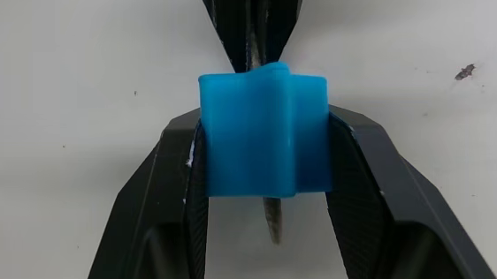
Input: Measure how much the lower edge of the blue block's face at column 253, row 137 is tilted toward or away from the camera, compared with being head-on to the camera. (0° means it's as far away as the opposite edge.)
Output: away by 2°
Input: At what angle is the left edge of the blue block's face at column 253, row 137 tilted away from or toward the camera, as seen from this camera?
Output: away by 13°
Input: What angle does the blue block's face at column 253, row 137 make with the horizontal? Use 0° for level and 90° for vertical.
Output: 17°
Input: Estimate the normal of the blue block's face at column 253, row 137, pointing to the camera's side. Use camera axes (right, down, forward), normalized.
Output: (-0.24, 0.03, -0.97)
